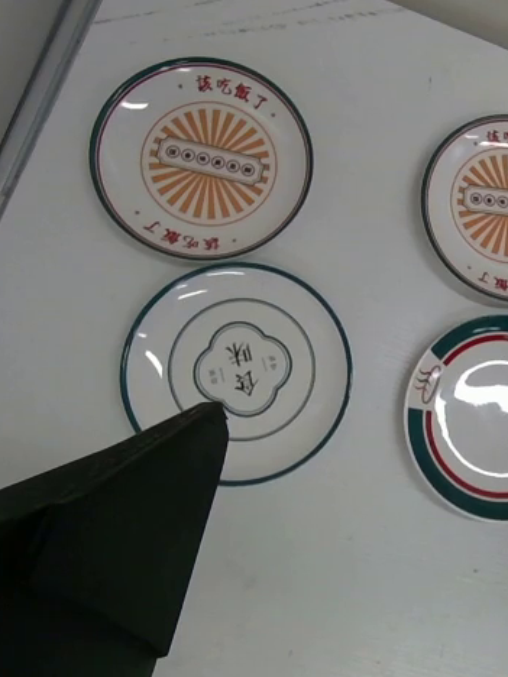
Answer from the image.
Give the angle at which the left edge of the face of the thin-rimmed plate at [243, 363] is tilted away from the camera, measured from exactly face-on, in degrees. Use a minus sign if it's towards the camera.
6
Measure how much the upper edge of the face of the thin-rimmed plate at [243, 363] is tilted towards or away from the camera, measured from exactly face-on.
5° away from the camera
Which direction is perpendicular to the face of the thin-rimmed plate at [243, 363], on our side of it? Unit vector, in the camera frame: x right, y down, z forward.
[-0.09, -0.13, -0.99]
